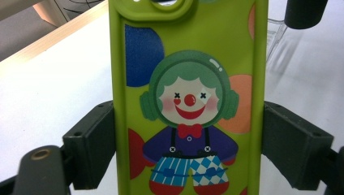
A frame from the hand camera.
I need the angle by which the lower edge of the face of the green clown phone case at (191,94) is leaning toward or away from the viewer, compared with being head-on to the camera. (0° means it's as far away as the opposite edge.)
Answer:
7° away from the viewer.
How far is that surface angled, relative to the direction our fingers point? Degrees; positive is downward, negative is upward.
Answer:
-10
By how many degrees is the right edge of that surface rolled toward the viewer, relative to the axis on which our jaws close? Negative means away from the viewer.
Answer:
0
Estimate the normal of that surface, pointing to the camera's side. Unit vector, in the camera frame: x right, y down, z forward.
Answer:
(-0.01, 0.14, -0.99)
